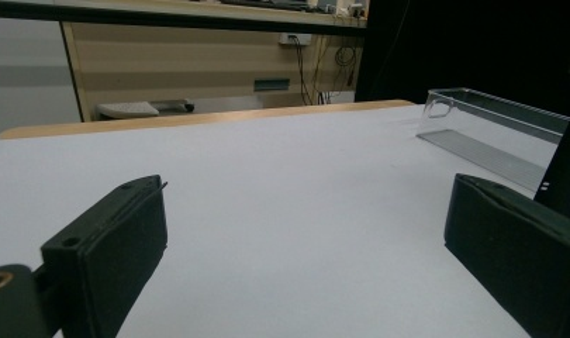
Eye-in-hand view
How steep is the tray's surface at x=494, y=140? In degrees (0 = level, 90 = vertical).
90°
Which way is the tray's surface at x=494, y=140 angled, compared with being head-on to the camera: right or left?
left
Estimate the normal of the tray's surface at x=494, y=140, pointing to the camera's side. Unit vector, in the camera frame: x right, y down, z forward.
(-0.85, 0.16, -0.49)
